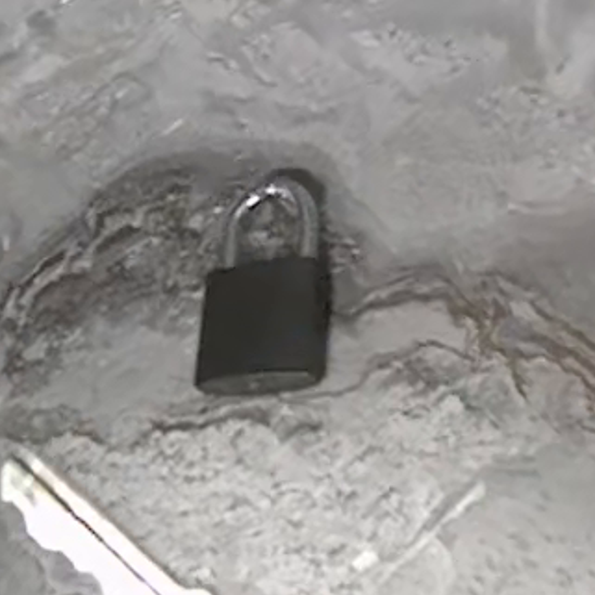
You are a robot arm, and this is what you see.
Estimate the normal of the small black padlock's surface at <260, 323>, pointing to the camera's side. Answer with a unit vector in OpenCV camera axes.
x=-0.43, y=-0.38, z=-0.82
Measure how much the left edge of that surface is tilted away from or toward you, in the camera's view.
away by 29 deg
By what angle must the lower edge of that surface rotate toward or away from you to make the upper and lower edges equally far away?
turn it away from me by 24 deg
